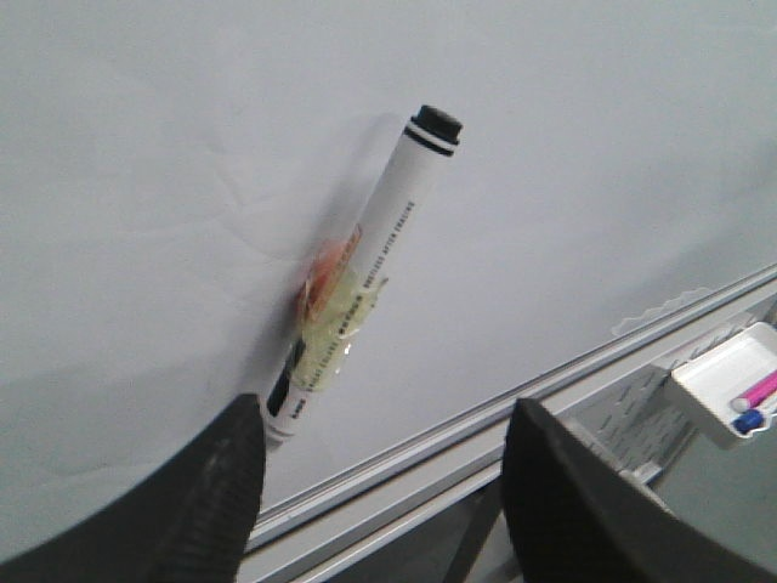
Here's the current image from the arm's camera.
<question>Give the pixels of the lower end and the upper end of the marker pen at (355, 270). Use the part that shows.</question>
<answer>(268, 434) and (440, 110)</answer>
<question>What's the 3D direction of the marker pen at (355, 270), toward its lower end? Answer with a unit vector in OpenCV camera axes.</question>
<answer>(-0.44, 0.77, 0.46)</answer>
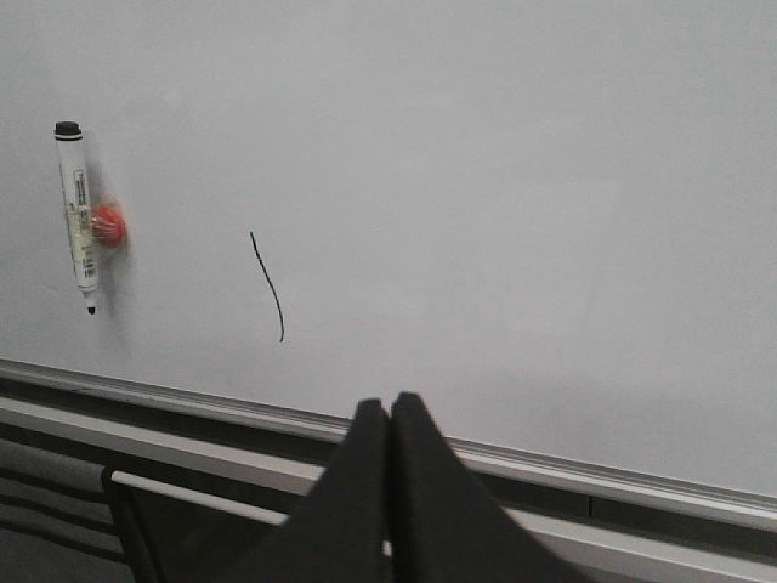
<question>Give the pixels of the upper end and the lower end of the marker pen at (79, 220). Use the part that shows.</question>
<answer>(65, 122) and (92, 314)</answer>
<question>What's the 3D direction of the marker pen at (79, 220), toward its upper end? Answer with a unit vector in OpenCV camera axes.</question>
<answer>(0.11, -0.87, -0.47)</answer>
